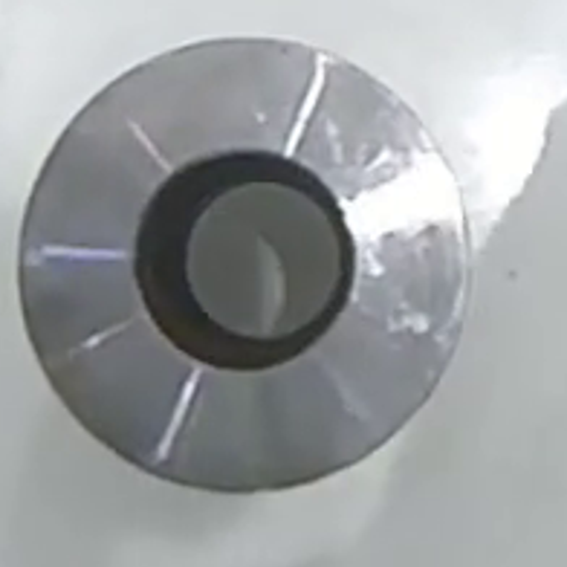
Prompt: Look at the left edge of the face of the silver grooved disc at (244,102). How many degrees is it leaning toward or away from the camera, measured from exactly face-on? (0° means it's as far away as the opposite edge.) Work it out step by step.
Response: Normal (right, down, forward): (-0.06, 0.00, -1.00)
Result: 5 degrees away

